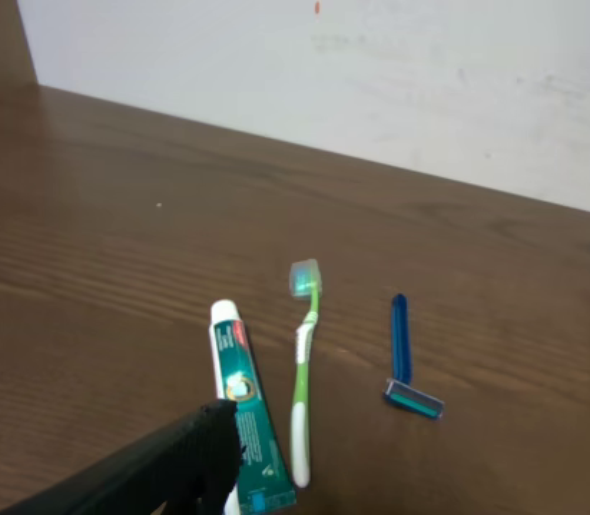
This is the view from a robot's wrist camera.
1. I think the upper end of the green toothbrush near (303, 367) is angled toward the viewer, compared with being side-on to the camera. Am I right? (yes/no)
no
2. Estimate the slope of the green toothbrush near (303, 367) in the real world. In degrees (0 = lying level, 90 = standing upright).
0 degrees
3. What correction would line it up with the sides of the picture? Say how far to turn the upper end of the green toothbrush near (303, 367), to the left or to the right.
turn it 3 degrees to the left
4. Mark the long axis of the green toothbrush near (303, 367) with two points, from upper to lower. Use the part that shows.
(310, 259) and (296, 487)
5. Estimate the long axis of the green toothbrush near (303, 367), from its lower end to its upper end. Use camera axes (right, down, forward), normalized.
x=0.06, y=-0.57, z=0.82
